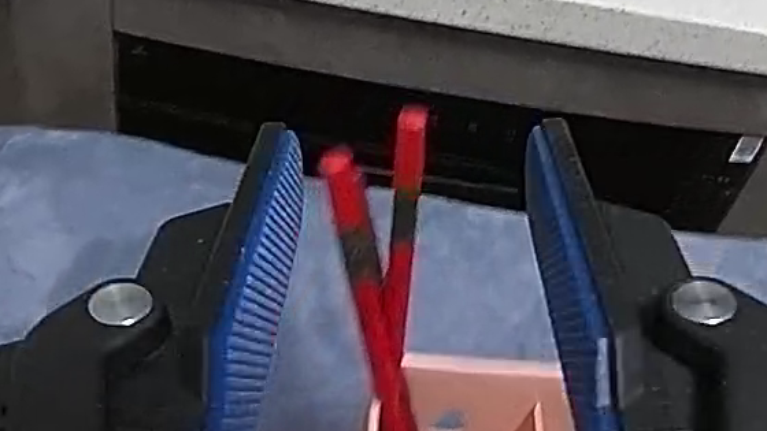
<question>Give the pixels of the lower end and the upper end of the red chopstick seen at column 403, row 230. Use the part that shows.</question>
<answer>column 392, row 354 and column 414, row 105</answer>
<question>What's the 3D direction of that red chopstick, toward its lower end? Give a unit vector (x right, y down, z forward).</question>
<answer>[-0.07, 0.87, 0.49]</answer>
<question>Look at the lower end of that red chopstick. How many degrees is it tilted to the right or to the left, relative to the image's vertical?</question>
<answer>left by 5°</answer>
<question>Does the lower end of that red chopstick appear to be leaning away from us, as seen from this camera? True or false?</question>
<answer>true</answer>
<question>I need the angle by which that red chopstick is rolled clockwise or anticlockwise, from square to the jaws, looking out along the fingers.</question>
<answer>clockwise by 4°</answer>
